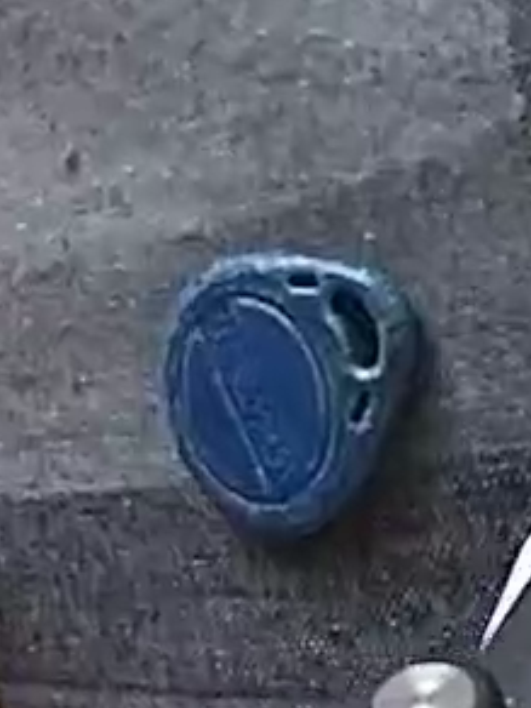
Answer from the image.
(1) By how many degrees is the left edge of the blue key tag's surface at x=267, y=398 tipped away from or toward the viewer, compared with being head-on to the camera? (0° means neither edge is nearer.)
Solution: away from the viewer by 39°
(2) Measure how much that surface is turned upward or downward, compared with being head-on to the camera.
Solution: downward by 7°
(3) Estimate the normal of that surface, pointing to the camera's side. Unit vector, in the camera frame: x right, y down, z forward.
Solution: (-0.63, 0.06, -0.77)
